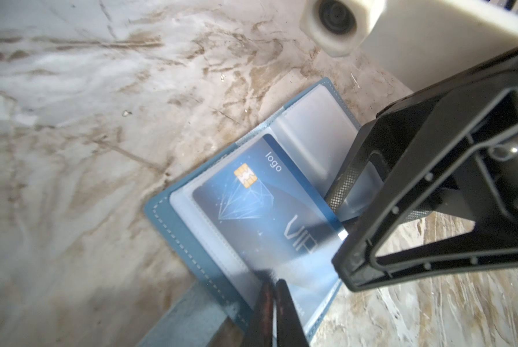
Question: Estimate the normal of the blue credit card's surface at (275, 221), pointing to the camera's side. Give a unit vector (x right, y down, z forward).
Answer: (0.24, -0.26, -0.94)

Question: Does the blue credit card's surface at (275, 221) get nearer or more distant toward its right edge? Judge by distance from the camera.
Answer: More distant

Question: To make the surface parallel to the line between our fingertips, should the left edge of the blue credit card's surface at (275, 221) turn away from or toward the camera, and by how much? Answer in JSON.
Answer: {"turn": "away", "degrees": 17}

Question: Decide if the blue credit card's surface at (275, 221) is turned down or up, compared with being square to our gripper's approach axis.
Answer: Up

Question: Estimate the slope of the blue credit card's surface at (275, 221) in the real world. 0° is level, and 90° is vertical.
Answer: 9 degrees

